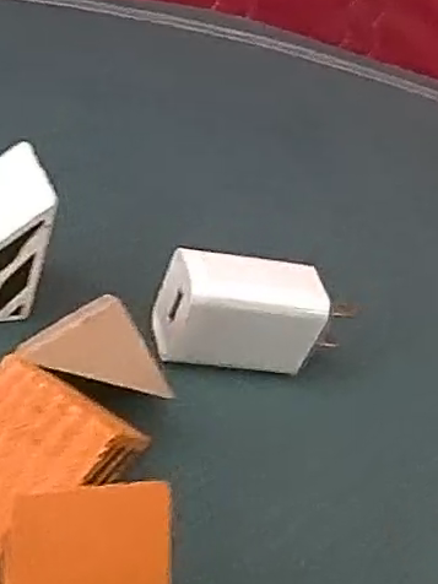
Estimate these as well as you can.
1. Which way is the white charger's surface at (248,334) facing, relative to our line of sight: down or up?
Down.
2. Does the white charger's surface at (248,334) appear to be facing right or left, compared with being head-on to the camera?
Right.
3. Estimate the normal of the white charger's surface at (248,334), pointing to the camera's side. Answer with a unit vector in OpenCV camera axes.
[0.20, 0.66, -0.72]
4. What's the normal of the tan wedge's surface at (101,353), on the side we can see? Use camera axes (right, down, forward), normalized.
[0.26, -0.01, -0.96]
